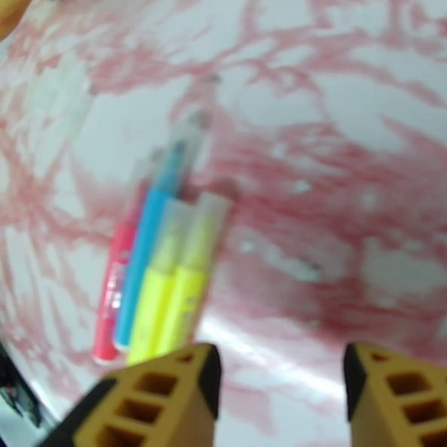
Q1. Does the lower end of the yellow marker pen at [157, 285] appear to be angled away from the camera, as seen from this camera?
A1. Yes

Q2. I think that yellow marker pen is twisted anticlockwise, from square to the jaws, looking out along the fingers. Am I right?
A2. No

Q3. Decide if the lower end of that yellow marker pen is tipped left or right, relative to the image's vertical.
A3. Left

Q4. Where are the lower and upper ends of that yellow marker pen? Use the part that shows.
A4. [138, 367] and [182, 202]

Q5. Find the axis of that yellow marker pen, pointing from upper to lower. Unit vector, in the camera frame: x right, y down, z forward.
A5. (-0.33, 0.94, 0.11)

